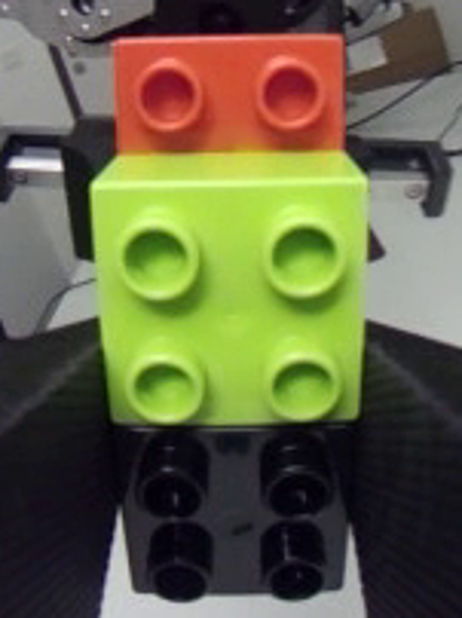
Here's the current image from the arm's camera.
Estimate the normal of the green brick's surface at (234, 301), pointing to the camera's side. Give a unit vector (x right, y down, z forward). (0.00, 0.37, -0.93)
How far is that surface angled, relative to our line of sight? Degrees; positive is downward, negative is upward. 21
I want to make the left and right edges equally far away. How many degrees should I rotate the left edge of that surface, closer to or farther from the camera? 0 degrees
